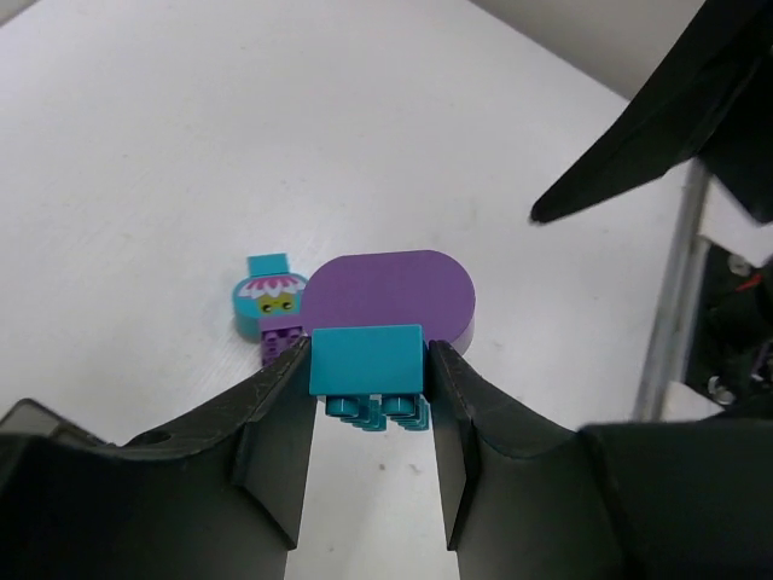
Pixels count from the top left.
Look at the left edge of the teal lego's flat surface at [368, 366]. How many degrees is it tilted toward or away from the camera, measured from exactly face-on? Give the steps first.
Normal (right, down, forward): x=-0.14, y=-0.37, z=-0.92
Result: Away from the camera by 10 degrees
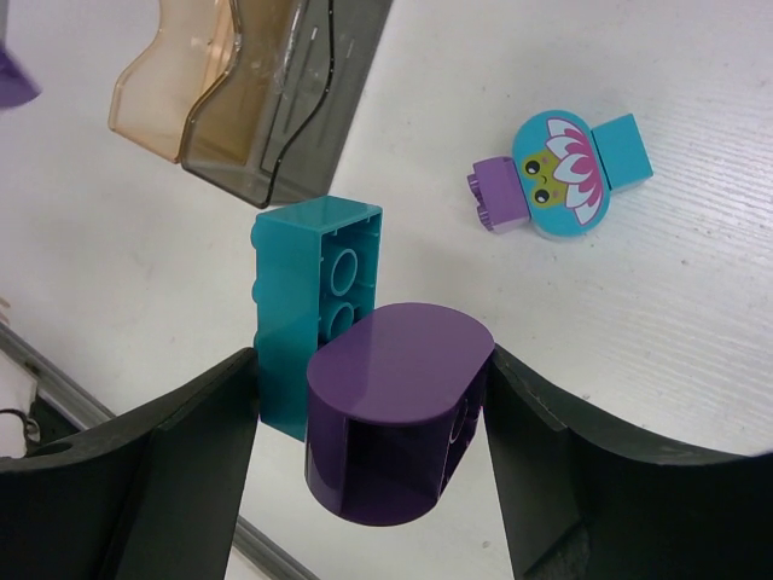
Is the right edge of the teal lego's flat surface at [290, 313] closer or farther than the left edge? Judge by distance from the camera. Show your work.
Normal (right, down, forward): x=-0.40, y=0.34, z=-0.85
Result: Closer
